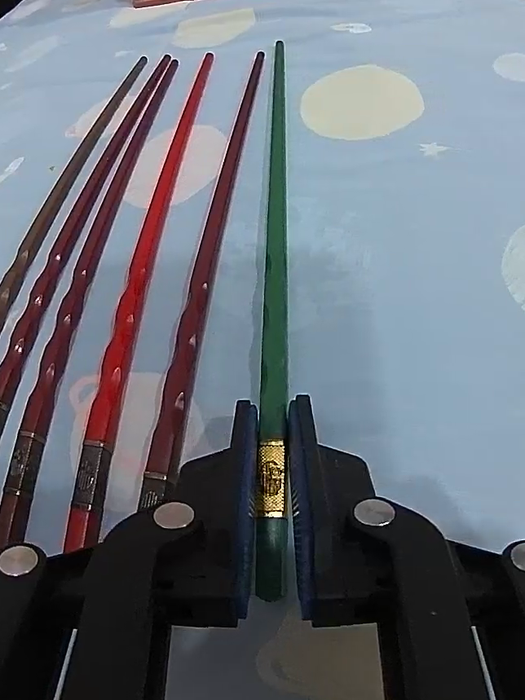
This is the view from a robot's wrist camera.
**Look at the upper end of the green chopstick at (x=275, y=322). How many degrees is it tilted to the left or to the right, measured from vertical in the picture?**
To the right by 1°.

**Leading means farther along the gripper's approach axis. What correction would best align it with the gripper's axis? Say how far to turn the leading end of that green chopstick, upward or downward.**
Turn it downward by 39°.

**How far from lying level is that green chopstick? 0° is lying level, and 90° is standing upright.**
1°.

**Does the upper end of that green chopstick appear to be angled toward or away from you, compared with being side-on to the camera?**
Away from me.

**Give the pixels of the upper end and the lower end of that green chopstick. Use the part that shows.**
(x=280, y=41) and (x=271, y=601)

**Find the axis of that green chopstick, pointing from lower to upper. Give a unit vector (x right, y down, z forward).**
(0.03, -0.87, 0.49)

